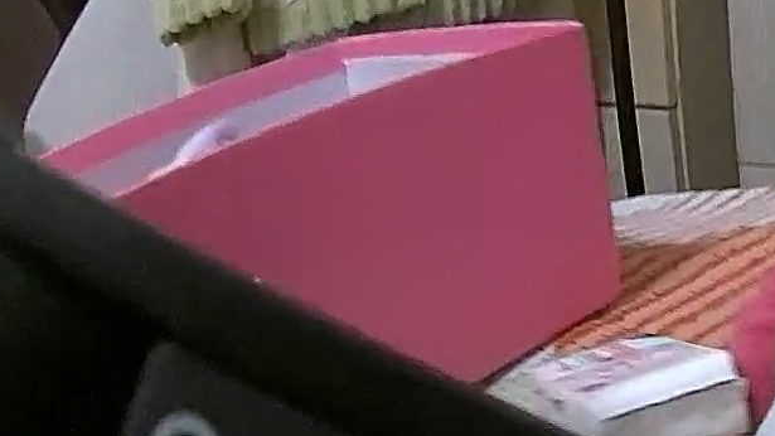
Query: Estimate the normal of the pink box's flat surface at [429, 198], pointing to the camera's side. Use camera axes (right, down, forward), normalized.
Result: (0.51, 0.11, -0.85)
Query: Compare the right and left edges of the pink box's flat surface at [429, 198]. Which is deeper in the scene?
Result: Right
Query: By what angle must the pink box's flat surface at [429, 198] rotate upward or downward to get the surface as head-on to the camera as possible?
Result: Turn it 7 degrees up
